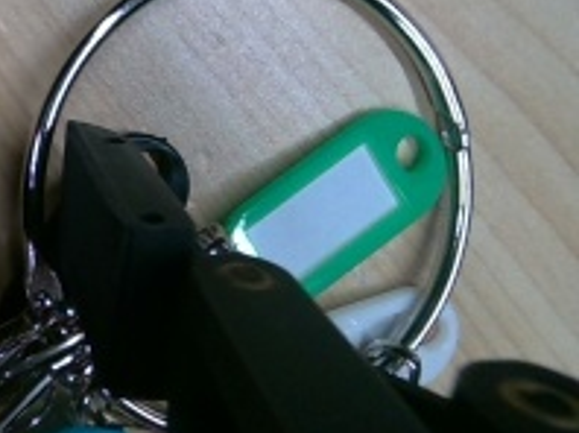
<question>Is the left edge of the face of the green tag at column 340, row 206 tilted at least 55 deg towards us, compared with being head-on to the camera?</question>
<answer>No.</answer>
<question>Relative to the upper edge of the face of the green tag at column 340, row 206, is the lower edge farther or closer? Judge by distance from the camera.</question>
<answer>Farther.</answer>
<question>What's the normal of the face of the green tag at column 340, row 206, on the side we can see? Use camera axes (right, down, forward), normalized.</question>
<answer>x=0.54, y=0.15, z=-0.83</answer>
